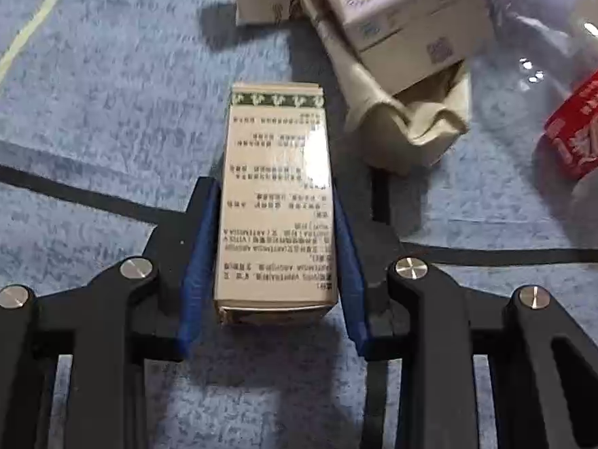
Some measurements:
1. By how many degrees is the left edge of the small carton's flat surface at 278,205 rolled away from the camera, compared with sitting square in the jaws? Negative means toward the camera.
-4
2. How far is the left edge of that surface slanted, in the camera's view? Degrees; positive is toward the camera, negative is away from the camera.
6
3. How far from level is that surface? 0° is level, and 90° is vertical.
1 degree
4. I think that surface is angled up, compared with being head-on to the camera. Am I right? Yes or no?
yes
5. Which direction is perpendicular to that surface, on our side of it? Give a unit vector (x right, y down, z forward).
[0.14, -0.39, -0.91]
